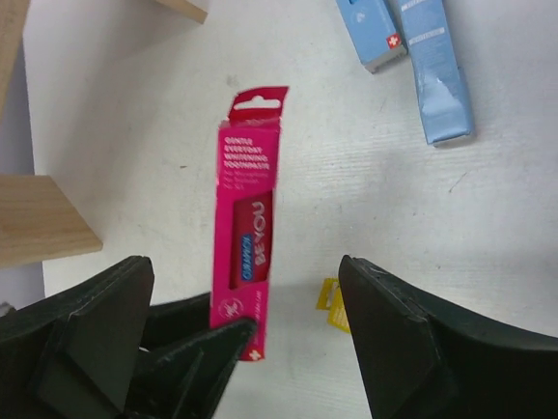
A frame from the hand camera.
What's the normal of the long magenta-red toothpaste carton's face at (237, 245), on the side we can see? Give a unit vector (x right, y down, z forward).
(0.20, 0.32, -0.93)
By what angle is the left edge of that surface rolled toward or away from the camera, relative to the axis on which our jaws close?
Toward the camera by 7°
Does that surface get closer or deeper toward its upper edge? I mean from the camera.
Closer
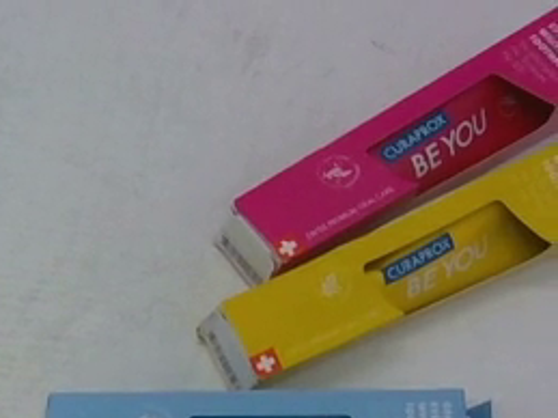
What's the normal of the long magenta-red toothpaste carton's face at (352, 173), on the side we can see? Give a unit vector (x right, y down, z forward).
(0.22, -0.54, -0.81)
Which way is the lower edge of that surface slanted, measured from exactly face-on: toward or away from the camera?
Toward the camera
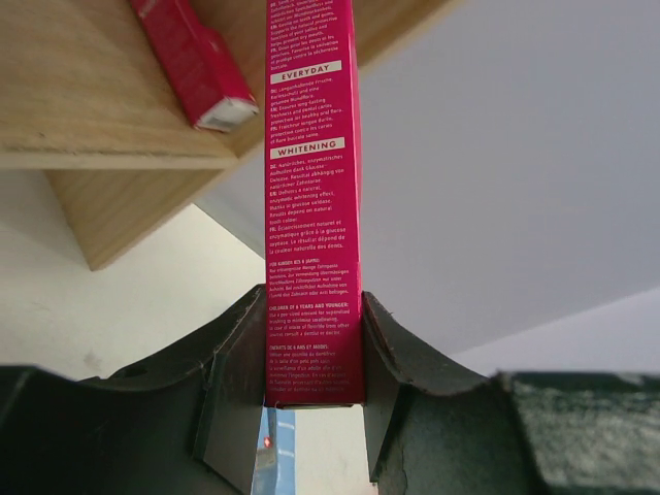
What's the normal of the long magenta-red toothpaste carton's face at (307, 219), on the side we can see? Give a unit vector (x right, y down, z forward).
(-0.23, -0.22, -0.95)
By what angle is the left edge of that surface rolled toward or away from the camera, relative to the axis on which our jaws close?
Away from the camera by 13°
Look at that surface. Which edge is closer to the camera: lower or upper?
The lower edge
